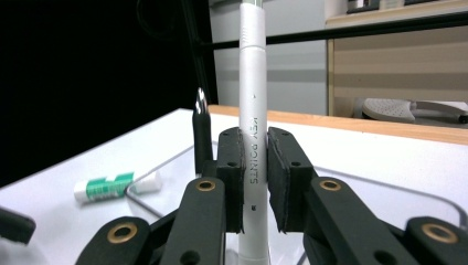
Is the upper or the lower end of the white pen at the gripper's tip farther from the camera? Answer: The upper end.
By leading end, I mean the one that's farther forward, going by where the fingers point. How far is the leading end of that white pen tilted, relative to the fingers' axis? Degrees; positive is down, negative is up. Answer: -62
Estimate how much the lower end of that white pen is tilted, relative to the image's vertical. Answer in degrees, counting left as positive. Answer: -1
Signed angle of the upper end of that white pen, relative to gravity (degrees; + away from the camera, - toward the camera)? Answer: 34
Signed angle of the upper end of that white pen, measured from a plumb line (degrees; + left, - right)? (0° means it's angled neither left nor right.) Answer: -7
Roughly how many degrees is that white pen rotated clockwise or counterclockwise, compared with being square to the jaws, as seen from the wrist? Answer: 1 degree counterclockwise.
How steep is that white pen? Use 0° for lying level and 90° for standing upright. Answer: 56 degrees.
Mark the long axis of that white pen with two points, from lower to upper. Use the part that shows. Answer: (256, 264) and (251, 0)
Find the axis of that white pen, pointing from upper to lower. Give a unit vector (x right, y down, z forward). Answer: x=0.00, y=0.99, z=-0.17
